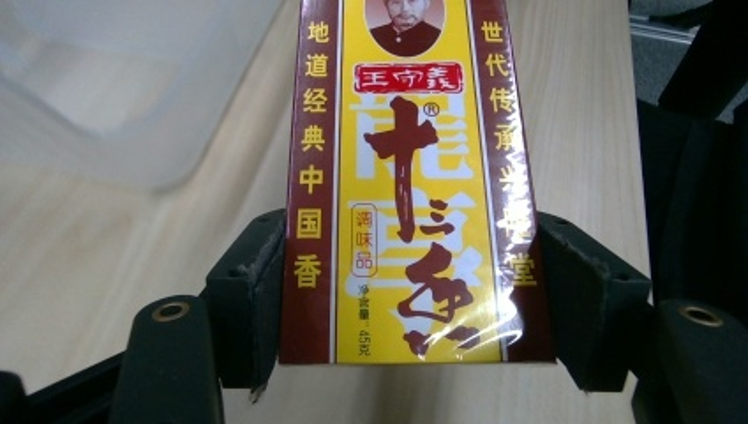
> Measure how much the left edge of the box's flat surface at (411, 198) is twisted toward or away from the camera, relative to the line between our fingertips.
1° away from the camera
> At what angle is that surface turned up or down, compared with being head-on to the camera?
21° up
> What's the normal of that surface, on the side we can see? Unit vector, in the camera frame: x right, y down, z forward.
[-0.01, -0.33, -0.94]
